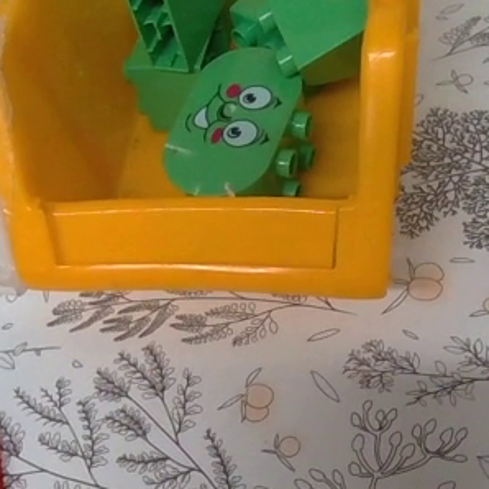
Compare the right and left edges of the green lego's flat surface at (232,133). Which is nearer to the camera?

Right.

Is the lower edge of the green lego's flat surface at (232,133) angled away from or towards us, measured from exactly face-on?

Towards.

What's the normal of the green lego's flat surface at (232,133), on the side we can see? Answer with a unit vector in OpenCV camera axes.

x=-0.16, y=-0.52, z=-0.84

